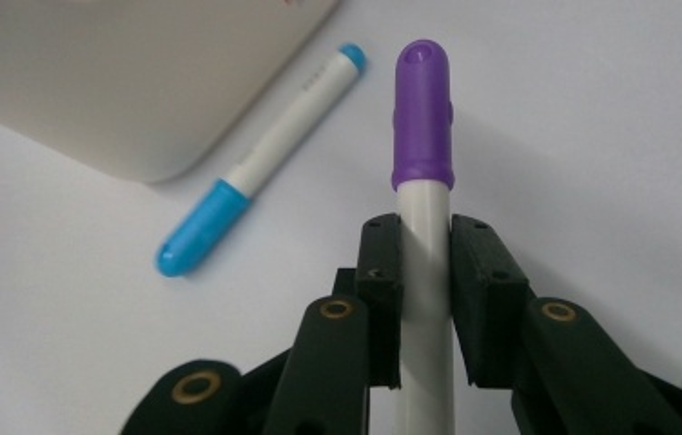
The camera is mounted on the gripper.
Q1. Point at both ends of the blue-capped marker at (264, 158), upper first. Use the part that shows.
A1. (360, 49) and (163, 274)

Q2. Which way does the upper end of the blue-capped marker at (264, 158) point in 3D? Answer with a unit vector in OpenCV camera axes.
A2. (0.62, -0.78, 0.10)

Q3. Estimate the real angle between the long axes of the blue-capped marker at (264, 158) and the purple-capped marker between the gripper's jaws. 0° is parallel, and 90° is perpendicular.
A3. 38 degrees

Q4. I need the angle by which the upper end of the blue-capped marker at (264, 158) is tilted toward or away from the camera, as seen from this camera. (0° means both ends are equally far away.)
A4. 6 degrees away from the camera

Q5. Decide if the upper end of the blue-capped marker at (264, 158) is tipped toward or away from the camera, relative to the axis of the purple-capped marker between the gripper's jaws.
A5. Toward the camera

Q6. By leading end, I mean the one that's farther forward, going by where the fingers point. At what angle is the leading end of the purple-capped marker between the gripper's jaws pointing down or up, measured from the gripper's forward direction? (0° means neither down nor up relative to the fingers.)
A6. 61 degrees up

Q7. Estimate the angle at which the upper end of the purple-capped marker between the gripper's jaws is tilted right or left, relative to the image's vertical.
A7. 2 degrees left

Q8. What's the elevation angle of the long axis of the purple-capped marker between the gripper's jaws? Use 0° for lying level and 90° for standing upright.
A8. 8 degrees

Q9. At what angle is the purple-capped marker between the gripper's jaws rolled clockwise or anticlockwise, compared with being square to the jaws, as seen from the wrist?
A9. 1 degree anticlockwise

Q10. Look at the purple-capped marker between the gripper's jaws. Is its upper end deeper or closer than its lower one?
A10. Deeper

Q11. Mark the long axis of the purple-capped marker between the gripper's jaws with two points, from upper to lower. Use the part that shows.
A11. (420, 40) and (424, 188)

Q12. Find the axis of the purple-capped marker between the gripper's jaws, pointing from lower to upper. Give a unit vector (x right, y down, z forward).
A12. (0.02, -0.98, 0.20)

